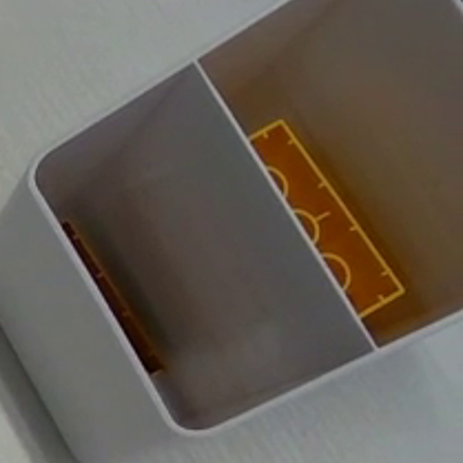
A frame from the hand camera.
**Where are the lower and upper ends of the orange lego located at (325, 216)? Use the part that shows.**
(387, 307) and (264, 127)

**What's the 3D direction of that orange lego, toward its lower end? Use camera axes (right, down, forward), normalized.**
(0.54, 0.84, -0.08)

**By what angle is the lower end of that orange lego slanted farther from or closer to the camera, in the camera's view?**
Closer by 3°

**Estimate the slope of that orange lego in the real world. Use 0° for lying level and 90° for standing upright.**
0°

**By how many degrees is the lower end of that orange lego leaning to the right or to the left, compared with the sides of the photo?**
Right by 34°

